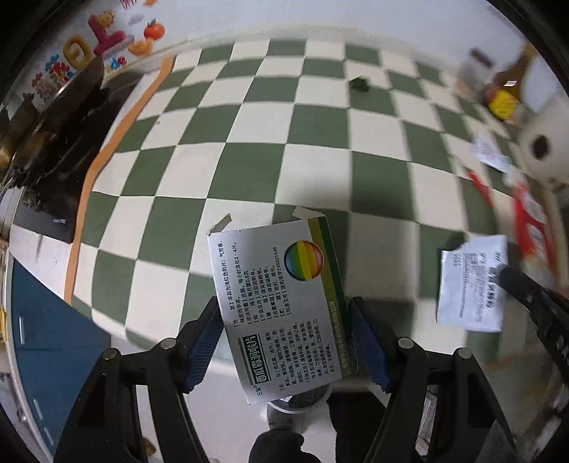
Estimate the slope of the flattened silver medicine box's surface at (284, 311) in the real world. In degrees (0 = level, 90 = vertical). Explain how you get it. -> Normal (right, down, forward): (0.12, -0.26, -0.96)
Up: (-0.08, -0.32, -0.94)
Result: 12°
